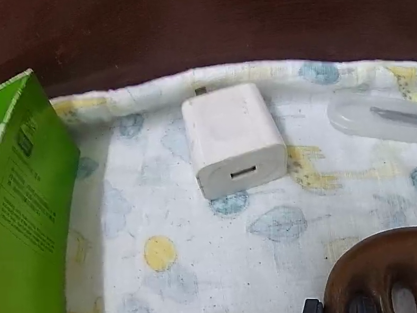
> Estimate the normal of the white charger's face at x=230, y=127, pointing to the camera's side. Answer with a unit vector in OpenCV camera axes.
(-0.17, -0.63, -0.76)
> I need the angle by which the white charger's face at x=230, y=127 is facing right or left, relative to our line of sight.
Left by 8°
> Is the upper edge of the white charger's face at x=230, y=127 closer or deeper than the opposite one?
Deeper
